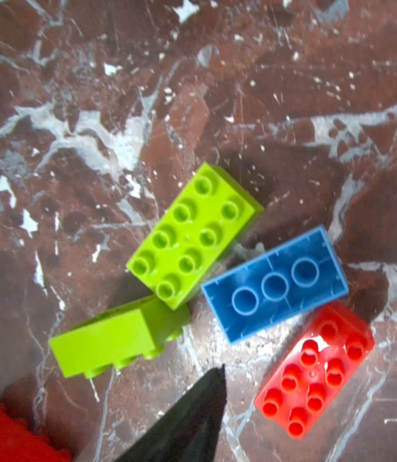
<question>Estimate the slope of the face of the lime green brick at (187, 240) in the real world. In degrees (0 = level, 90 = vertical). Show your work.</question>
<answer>Normal (right, down, forward): [-0.46, 0.11, -0.88]
Up: [-0.47, 0.11, -0.88]
Result: 0°.</answer>
